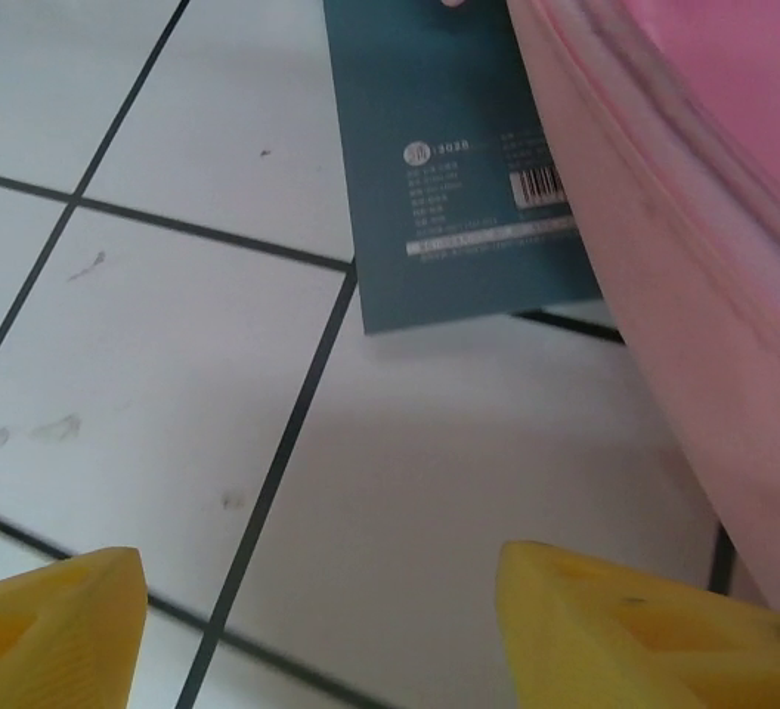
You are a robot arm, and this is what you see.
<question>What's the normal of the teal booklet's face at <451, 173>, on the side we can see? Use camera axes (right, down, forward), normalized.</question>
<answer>(-0.10, -0.33, -0.94)</answer>
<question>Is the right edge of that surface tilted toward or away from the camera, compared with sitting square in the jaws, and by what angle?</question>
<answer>12° toward the camera.</answer>
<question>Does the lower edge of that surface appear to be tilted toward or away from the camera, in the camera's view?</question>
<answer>Toward the camera.</answer>
